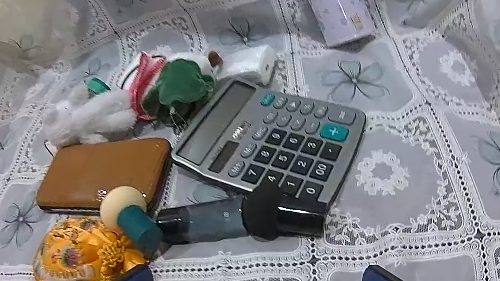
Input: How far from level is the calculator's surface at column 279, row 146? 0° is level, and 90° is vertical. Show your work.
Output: Normal (right, down, forward): x=-0.19, y=-0.67, z=-0.72
Up: x=-0.23, y=-0.65, z=-0.72
Result: 2°.
